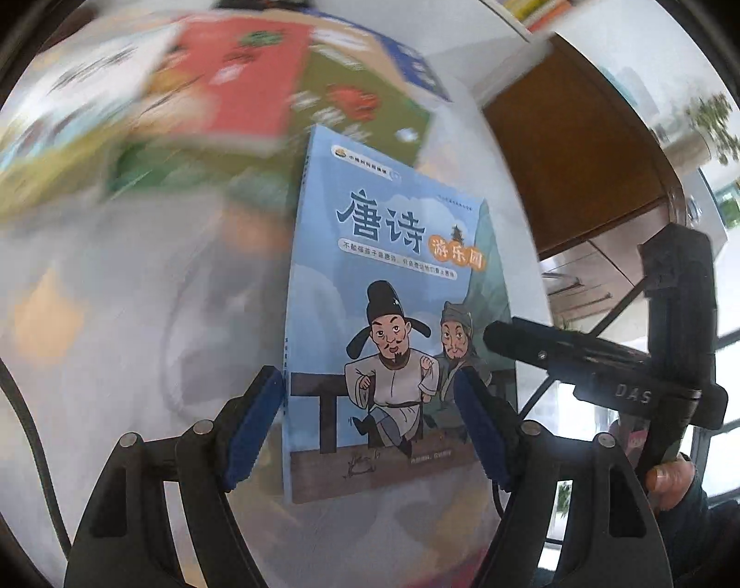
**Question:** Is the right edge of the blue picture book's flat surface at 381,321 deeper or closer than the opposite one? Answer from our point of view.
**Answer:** Deeper

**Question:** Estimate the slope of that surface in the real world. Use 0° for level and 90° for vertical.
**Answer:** 3°

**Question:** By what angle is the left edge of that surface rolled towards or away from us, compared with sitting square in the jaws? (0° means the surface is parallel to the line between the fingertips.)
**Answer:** Towards by 30°

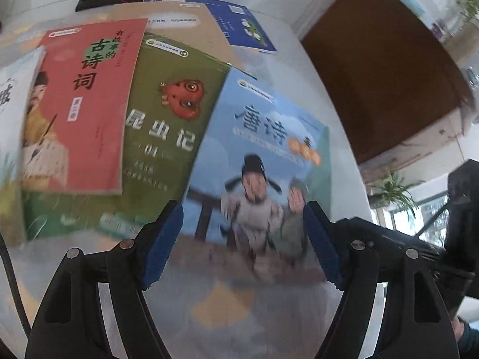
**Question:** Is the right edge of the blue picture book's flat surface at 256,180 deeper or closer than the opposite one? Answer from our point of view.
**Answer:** Deeper

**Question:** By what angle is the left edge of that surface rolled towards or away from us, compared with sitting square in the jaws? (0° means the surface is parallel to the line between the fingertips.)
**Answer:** Towards by 28°

